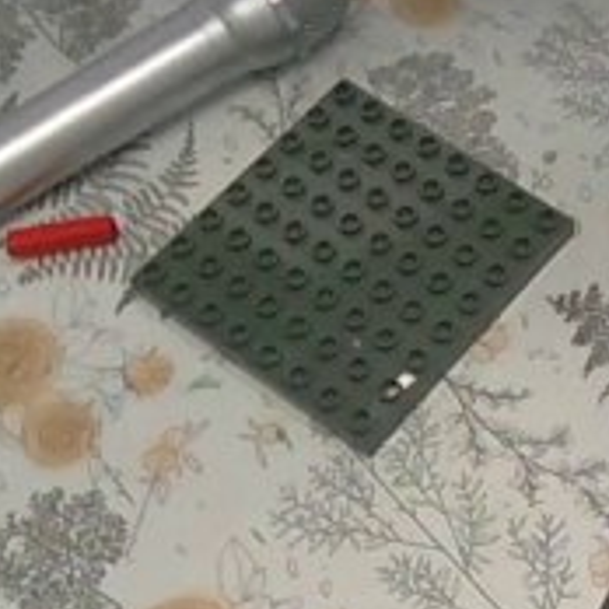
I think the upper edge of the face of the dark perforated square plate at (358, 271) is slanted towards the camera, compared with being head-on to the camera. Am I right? No.
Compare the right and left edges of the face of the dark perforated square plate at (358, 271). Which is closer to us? The right edge.
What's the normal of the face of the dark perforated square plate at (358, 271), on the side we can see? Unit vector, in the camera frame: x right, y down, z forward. x=-0.26, y=-0.52, z=-0.81
